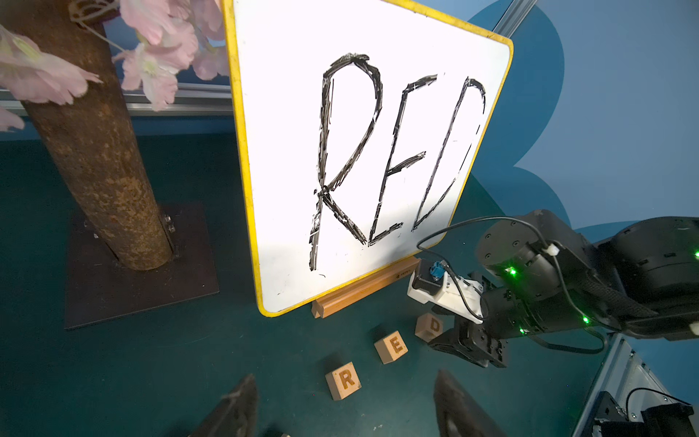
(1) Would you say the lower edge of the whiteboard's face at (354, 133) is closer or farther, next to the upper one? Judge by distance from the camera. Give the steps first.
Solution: Normal (right, down, forward): [0.59, 0.46, -0.66]
Result: Farther
